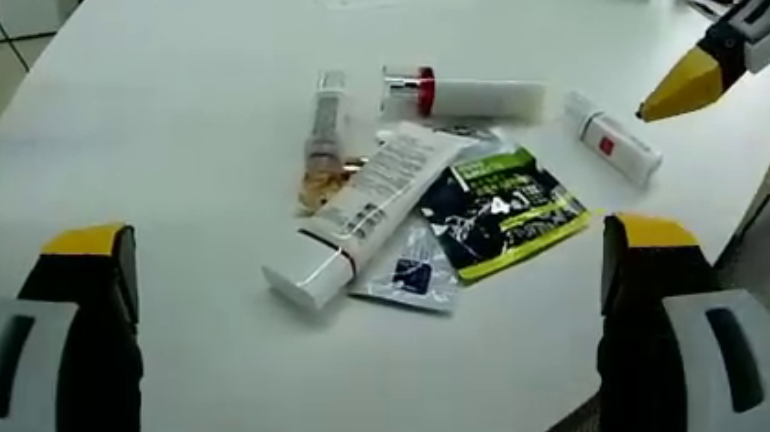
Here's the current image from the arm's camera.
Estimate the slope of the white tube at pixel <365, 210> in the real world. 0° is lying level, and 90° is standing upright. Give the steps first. Ends: lower <285, 297>; upper <442, 118>
Axis, upper to lower (right, down, forward): [-0.48, 0.63, -0.61]
Up: [0.08, -0.63, -0.77]
Result: 2°
